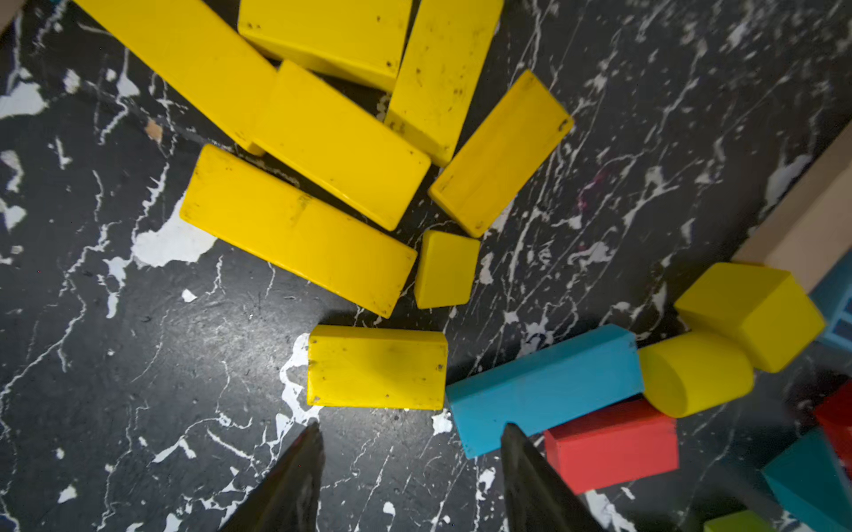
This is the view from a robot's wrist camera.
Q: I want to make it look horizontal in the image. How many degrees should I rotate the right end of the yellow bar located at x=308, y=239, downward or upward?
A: turn it upward by 27°
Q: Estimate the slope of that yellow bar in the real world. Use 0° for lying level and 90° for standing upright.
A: 0°
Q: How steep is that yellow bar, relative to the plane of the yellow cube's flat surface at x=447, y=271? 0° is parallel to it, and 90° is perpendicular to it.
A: 40°
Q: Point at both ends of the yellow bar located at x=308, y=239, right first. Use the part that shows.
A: x=403, y=287 and x=187, y=178
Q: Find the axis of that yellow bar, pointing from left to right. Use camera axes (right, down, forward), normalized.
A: x=0.89, y=0.43, z=0.16
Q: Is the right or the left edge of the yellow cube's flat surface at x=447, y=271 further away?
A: the right edge
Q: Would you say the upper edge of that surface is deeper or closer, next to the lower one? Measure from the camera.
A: closer
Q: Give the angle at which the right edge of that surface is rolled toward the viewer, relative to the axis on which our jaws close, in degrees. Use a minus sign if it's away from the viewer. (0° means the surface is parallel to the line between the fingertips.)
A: -45
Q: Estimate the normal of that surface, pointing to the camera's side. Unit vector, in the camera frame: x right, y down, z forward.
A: x=0.73, y=0.24, z=-0.65
